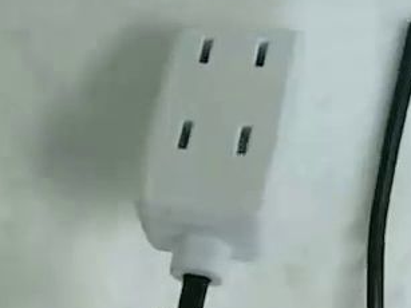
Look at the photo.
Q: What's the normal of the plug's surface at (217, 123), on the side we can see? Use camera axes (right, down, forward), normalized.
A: x=-0.21, y=-0.39, z=-0.89
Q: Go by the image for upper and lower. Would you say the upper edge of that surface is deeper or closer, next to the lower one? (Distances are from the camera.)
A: Deeper.
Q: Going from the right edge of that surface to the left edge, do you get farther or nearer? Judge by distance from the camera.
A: Farther.
